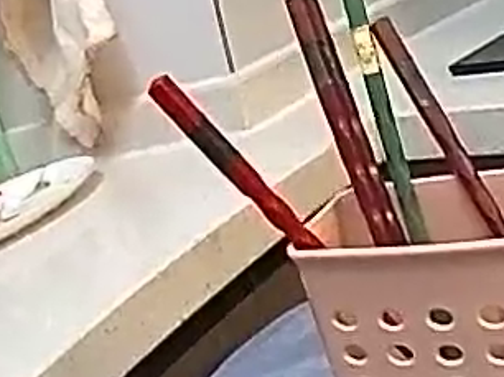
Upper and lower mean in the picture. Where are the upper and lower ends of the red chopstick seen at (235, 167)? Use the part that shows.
(154, 81) and (318, 254)
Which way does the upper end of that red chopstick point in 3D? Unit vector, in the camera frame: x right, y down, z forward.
(-0.66, -0.68, -0.32)
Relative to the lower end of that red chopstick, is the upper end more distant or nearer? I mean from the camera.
nearer
